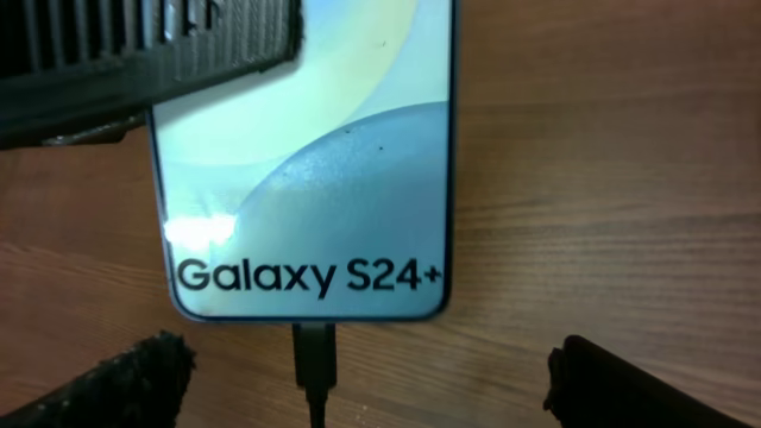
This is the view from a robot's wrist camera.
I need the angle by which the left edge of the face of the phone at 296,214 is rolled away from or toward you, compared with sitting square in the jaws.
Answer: away by 3 degrees
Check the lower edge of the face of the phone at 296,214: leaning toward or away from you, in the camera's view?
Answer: away
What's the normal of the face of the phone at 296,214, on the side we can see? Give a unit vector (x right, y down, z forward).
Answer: (-0.06, 0.18, -0.98)
